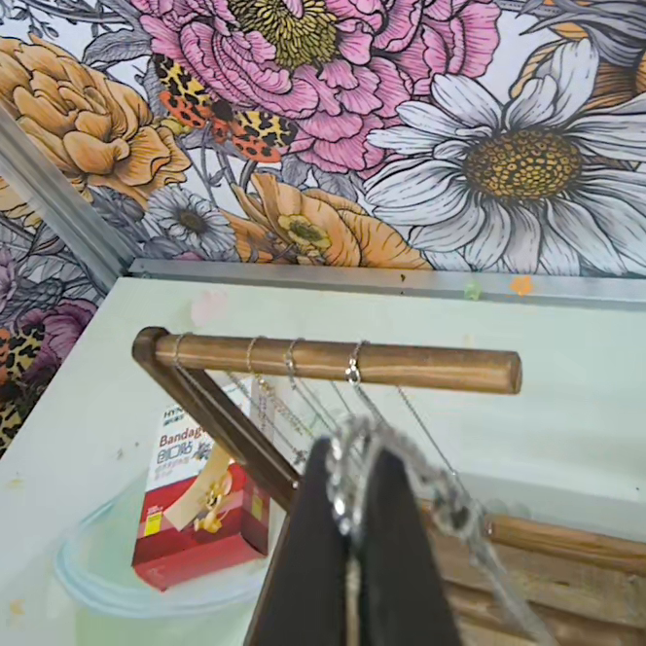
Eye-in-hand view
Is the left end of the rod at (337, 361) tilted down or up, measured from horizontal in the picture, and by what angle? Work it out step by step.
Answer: Ends: left (153, 348); right (522, 374)
Result: up by 4°
